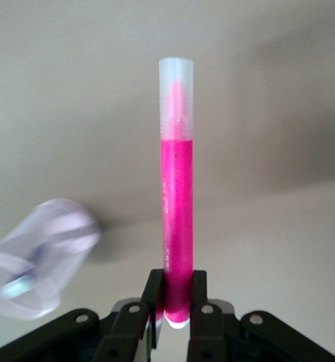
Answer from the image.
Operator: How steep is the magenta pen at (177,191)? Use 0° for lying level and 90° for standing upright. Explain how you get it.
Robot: Ends: upper (176,58); lower (179,327)
Axis, lower to upper (right, down, forward): (-0.02, -0.99, -0.14)
Up: (-0.28, 0.51, -0.81)
Result: 23 deg.
